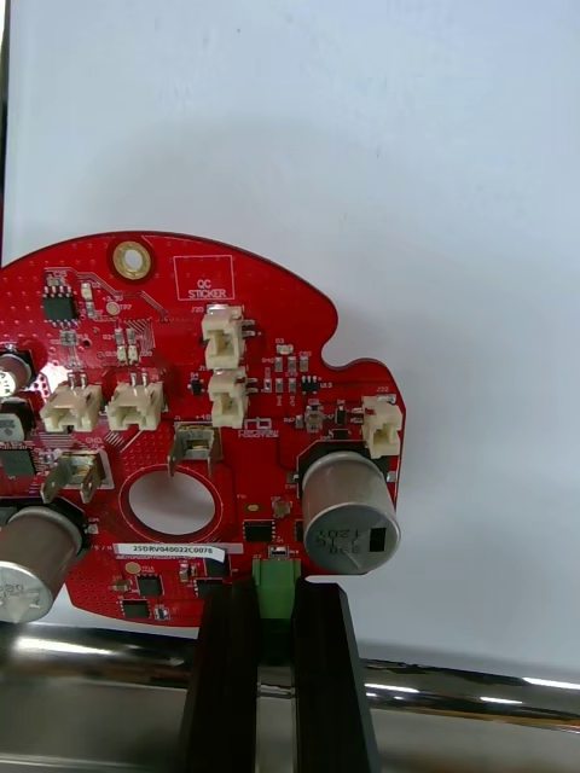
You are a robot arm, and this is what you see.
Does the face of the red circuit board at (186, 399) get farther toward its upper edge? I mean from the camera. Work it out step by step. Normal (right, down, forward): (0.05, 0.43, -0.90)
Result: No
